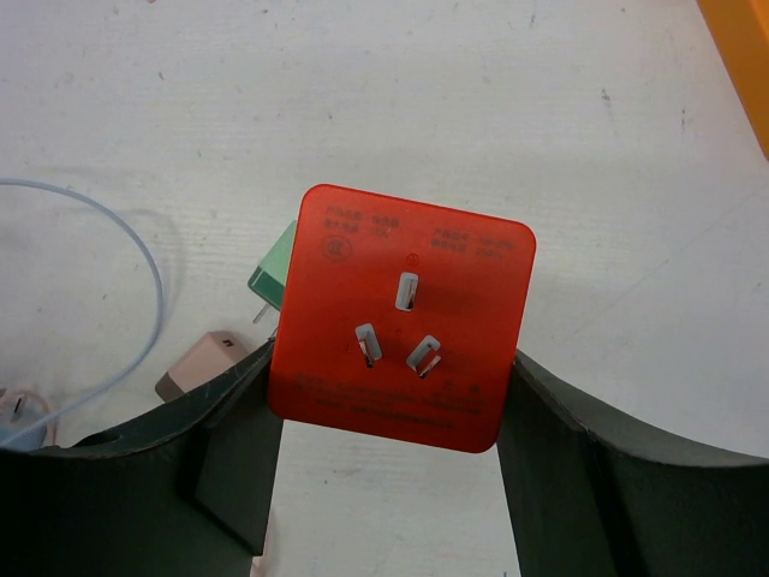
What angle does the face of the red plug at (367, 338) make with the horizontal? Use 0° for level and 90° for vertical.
8°
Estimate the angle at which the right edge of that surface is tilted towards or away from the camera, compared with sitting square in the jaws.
1° away from the camera
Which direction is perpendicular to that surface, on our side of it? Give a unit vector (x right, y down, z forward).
x=0.00, y=0.06, z=-1.00
